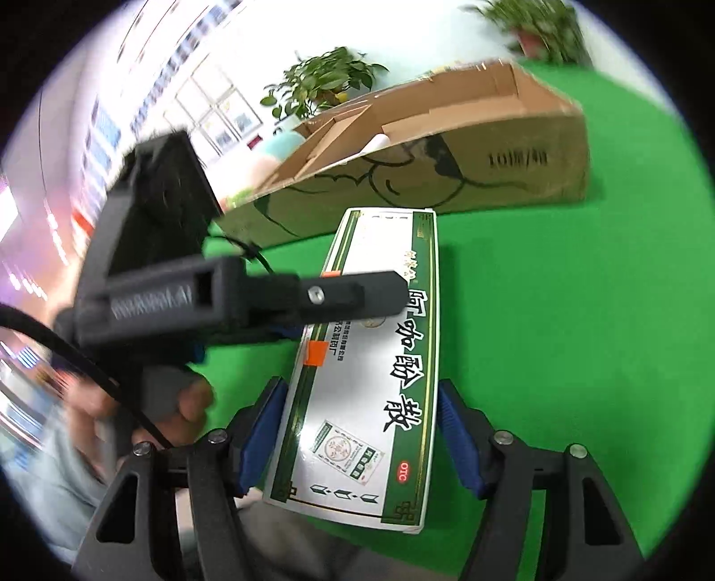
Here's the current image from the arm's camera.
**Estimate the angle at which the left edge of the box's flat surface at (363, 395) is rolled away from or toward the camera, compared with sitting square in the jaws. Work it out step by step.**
Normal (right, down, forward): [-0.08, -0.63, -0.77]
Line between the fingertips: [1.00, 0.00, -0.01]
Result: 5° away from the camera

